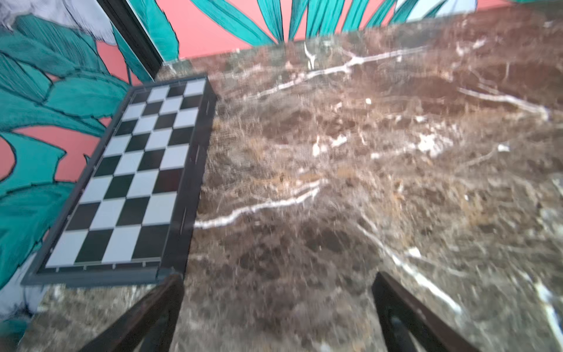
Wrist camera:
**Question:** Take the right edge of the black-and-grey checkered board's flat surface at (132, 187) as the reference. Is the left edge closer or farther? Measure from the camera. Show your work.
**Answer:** Normal (right, down, forward): [-0.14, -0.52, -0.84]
Result: Farther

